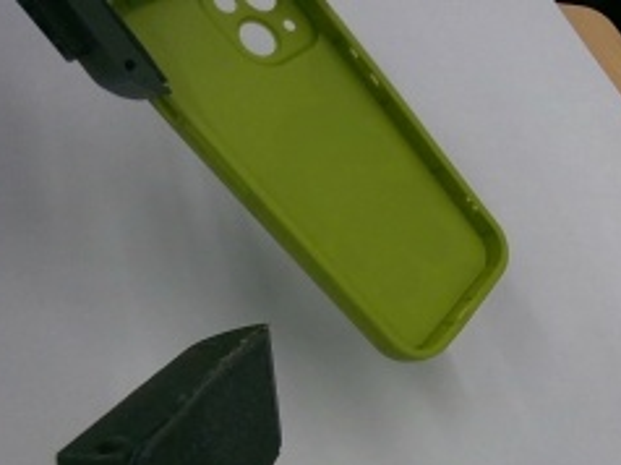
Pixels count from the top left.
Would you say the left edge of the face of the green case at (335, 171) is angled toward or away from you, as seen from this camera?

Toward.

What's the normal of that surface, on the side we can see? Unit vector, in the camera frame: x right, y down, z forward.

[0.33, -0.29, -0.90]

